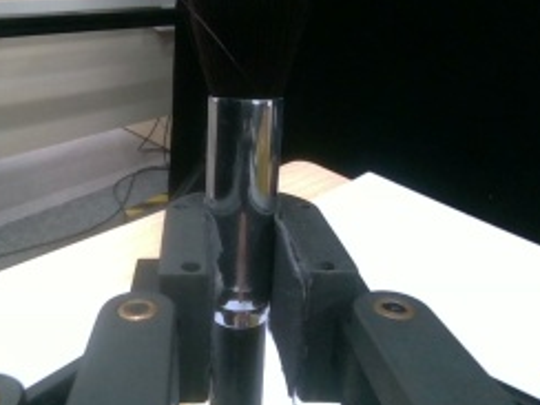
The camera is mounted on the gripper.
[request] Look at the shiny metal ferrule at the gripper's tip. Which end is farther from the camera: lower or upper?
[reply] Lower.
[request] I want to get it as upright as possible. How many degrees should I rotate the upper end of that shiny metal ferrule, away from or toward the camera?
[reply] Turn it 21° toward the camera.
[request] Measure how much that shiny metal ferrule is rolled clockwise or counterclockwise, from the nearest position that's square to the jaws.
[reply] 1° counterclockwise.
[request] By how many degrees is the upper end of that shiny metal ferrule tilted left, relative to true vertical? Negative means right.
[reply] 7
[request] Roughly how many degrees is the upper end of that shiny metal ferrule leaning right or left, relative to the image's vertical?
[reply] 0°.
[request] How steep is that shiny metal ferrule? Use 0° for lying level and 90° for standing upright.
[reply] 68°.
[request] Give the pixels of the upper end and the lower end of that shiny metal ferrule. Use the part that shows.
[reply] (247,98) and (246,327)
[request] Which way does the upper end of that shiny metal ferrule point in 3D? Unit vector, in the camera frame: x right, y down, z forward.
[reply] x=0.01, y=-0.99, z=-0.14
